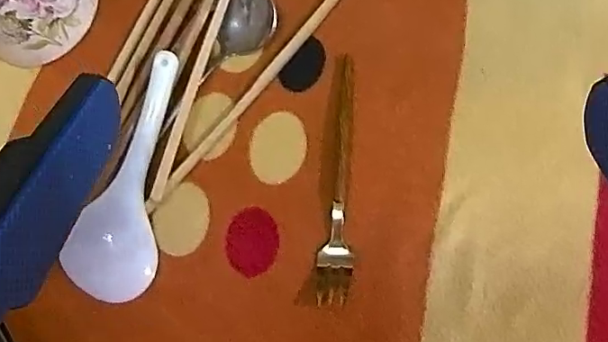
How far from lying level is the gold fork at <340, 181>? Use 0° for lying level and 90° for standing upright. 1°
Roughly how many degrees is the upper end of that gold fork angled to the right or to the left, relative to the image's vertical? to the right by 4°
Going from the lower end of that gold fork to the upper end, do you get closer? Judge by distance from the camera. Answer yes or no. no
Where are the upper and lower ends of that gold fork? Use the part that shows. <347, 54> and <332, 307>
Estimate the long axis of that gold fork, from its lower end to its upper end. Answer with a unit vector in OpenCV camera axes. x=0.09, y=-0.96, z=0.26
